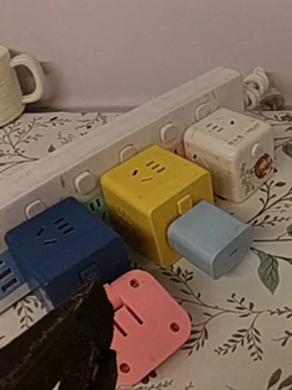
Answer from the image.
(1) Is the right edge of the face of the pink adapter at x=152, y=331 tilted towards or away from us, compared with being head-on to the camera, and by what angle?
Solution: 6° away.
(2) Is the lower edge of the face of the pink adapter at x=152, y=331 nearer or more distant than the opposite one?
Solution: Nearer.
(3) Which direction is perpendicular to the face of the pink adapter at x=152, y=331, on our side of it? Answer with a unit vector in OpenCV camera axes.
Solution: [0.11, -0.55, -0.83]
